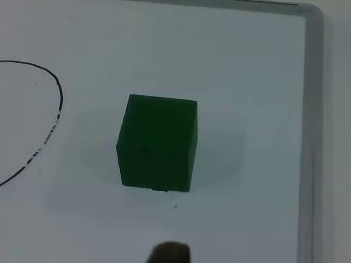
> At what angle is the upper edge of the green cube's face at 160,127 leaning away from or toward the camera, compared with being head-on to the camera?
37° away from the camera
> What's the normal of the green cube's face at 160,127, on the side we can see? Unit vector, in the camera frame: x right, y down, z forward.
x=-0.02, y=-0.60, z=-0.80
